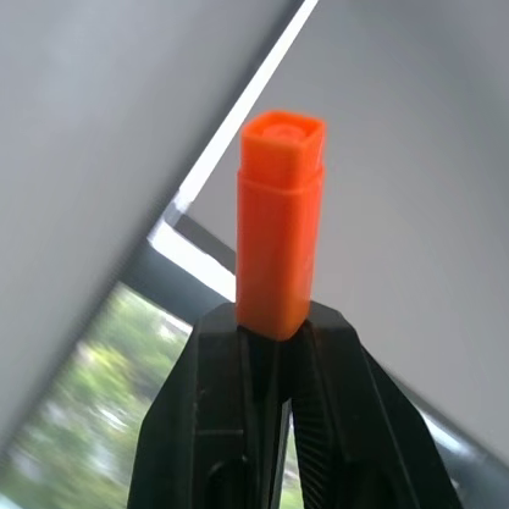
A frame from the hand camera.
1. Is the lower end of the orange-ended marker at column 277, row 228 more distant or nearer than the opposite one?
more distant
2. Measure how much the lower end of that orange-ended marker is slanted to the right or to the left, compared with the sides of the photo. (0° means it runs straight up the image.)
4 deg left
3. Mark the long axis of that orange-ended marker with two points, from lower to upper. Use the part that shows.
column 269, row 339 and column 284, row 112
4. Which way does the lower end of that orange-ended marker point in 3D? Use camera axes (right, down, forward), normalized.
x=-0.04, y=0.90, z=0.43
